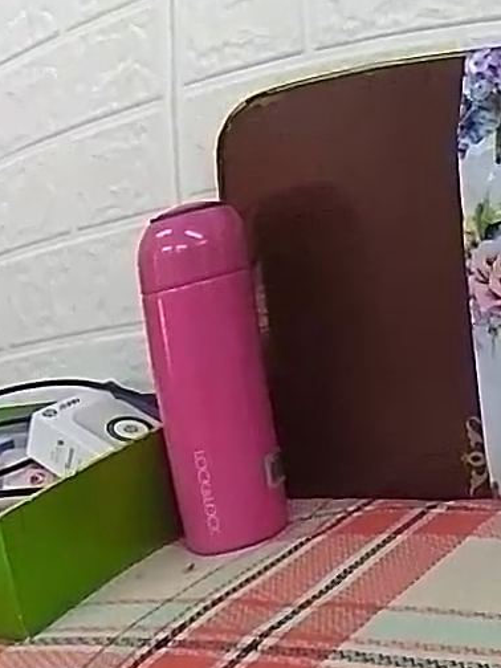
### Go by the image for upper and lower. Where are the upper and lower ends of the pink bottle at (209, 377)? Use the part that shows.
(191, 205) and (237, 549)

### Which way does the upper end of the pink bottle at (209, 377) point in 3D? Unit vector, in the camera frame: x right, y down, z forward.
[-0.16, -0.98, -0.08]

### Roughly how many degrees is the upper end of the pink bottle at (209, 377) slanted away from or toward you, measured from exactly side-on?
7 degrees toward

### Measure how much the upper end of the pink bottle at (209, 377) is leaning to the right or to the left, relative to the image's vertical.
8 degrees left

